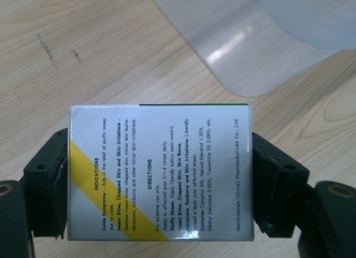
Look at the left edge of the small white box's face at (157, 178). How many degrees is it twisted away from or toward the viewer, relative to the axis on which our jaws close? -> away by 2 deg
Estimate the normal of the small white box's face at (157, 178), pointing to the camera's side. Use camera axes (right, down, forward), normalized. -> (0.18, -0.09, -0.98)
